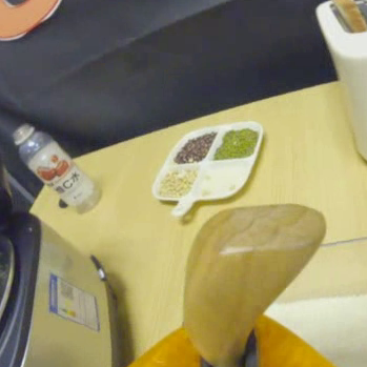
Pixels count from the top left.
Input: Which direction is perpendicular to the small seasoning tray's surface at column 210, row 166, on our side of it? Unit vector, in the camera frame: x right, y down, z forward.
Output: [-0.49, -0.65, -0.58]
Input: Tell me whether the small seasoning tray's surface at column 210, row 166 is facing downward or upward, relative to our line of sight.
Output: upward
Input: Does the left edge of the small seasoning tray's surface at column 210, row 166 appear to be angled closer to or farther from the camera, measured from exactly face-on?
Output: farther from the camera
